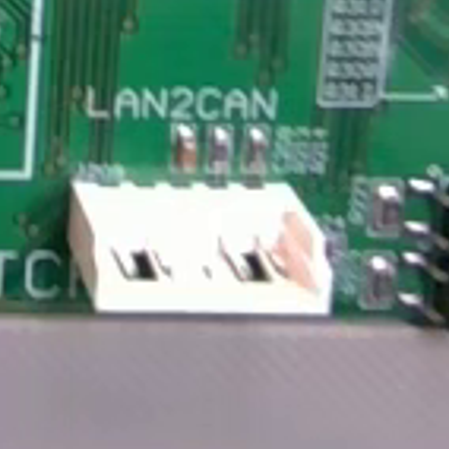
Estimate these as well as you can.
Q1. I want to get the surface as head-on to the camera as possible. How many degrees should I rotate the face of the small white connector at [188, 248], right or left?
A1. turn it 18° left

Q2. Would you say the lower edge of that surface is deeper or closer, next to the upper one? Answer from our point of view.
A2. closer

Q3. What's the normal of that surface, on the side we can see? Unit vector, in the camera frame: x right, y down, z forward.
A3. x=0.28, y=-0.50, z=-0.82

